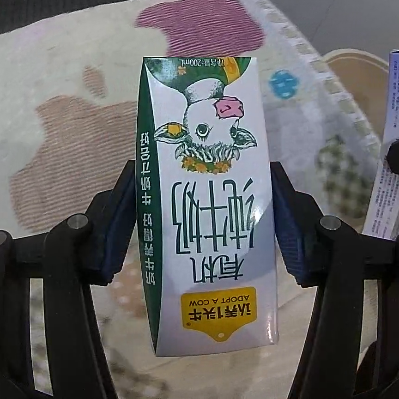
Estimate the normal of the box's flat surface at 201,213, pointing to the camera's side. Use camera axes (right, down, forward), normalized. [0.09, -0.04, -0.99]
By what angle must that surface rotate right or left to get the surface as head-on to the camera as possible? Turn it left by 6°.
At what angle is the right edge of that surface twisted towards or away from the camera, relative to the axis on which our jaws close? Away by 5°.
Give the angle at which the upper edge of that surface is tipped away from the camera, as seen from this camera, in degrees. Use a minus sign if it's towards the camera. 0
